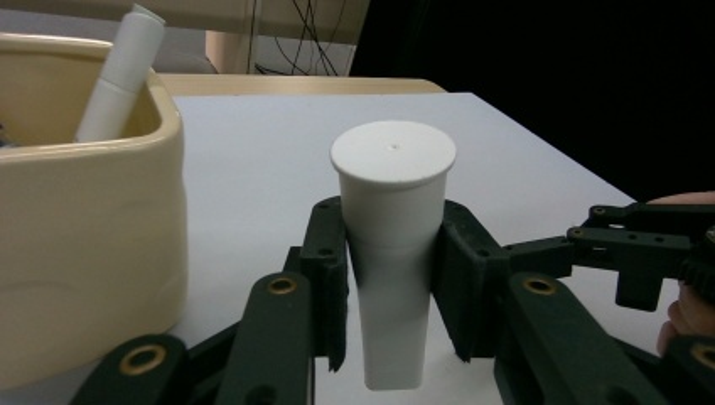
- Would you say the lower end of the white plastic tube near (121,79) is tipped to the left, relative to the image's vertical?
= yes
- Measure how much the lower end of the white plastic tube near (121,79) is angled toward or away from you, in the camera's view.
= 4° away
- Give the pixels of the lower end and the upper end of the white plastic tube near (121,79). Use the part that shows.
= (92,146) and (150,12)
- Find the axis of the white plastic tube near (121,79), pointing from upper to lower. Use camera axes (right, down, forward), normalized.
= (-0.45, 0.89, 0.09)
